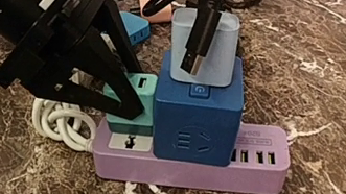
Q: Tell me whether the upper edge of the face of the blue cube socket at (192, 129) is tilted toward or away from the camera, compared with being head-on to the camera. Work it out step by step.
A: Normal (right, down, forward): [-0.13, 0.66, -0.74]
Result: toward
